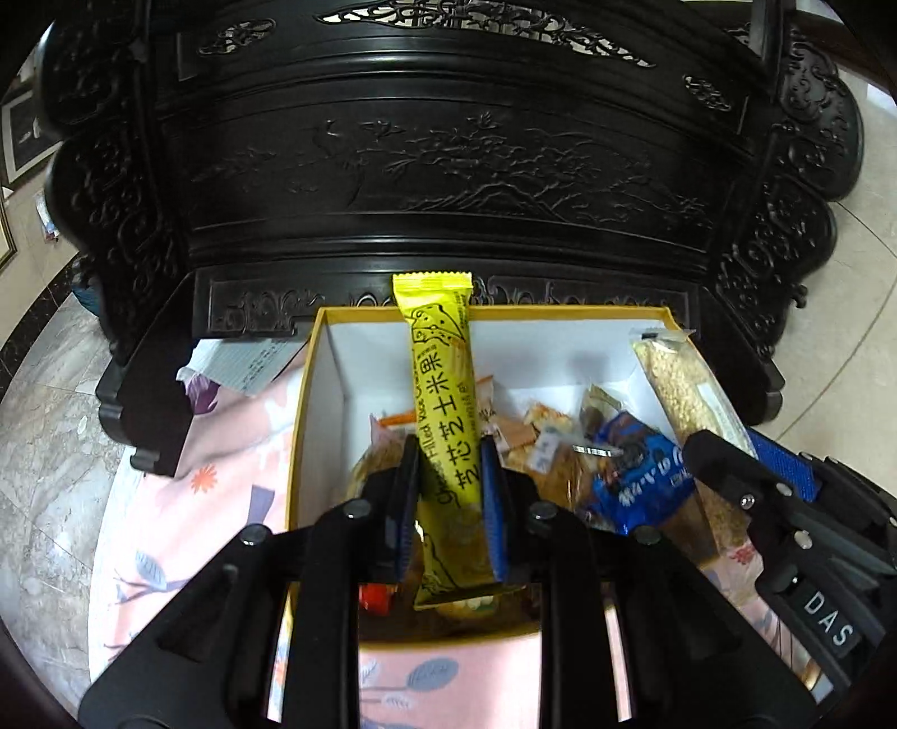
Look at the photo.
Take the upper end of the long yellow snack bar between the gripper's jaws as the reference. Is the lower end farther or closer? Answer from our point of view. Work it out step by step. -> Ends: lower (459, 613); upper (436, 270)
Axis, upper to lower (right, down, forward): x=0.07, y=0.92, z=-0.39
Result: Closer.
